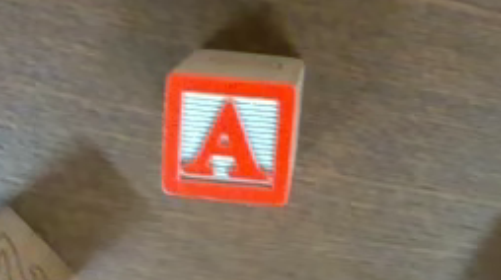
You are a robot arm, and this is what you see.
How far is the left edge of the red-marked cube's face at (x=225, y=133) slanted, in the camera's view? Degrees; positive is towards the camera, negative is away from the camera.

-11

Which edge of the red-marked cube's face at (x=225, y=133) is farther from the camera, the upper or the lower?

Lower.

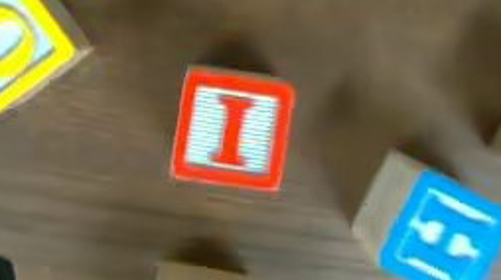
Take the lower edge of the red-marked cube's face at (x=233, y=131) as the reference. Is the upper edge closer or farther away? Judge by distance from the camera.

Closer.

